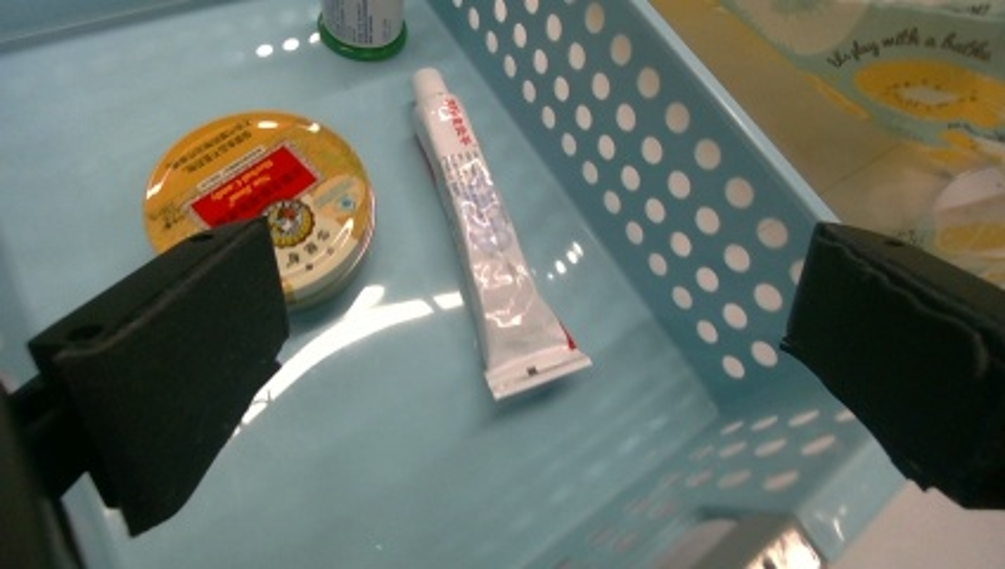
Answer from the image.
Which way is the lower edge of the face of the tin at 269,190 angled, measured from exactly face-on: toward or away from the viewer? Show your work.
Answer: Normal (right, down, forward): (0.19, -0.36, -0.91)
Result: Toward.
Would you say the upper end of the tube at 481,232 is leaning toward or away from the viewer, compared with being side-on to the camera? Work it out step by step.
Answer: Ends: upper 421,70; lower 538,385
Axis, lower to upper (right, down, forward): (-0.33, -0.90, 0.27)
Result: Away.
